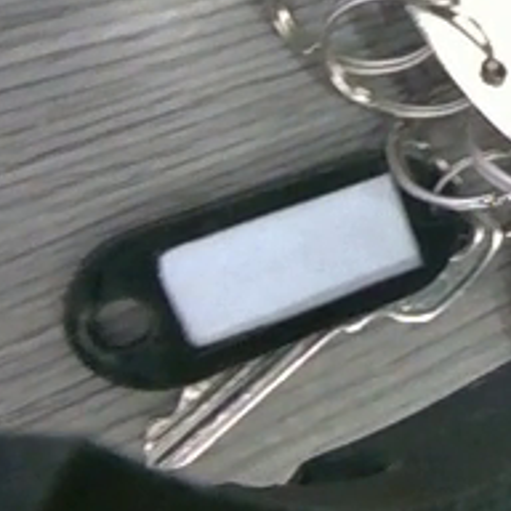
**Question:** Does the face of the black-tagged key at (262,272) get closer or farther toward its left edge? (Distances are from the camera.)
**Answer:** closer

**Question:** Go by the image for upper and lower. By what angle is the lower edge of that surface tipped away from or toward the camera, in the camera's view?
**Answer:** away by 12°

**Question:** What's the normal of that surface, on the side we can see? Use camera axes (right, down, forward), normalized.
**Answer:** [0.15, 0.19, -0.97]

